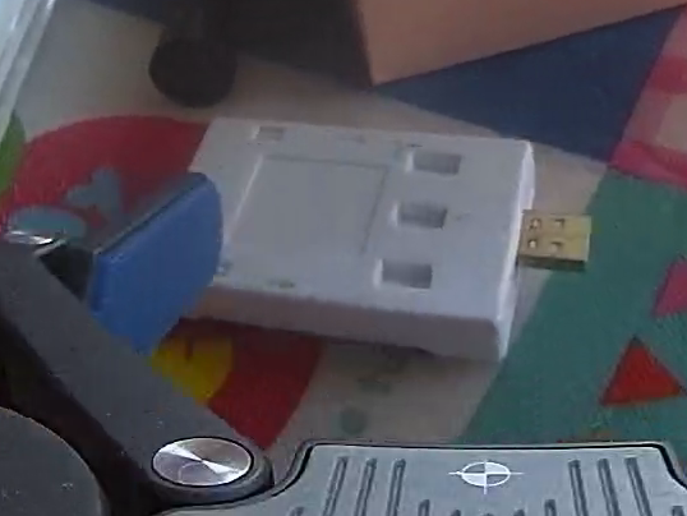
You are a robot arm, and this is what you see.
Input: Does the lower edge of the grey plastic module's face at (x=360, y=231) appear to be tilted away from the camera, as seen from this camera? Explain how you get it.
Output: Normal (right, down, forward): [-0.19, -0.58, -0.79]
Result: nope
